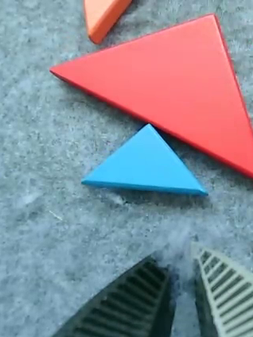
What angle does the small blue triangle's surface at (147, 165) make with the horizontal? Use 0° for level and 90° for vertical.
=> 0 degrees
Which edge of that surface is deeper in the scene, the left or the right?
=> left
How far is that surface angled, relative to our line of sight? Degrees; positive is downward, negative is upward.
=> -10
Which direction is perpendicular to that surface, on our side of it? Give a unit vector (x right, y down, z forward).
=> (-0.32, -0.15, -0.93)
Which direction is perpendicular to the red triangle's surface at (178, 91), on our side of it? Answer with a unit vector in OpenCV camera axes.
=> (-0.31, -0.18, -0.94)
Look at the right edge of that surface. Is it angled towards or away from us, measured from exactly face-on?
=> towards
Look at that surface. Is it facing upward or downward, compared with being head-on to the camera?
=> up
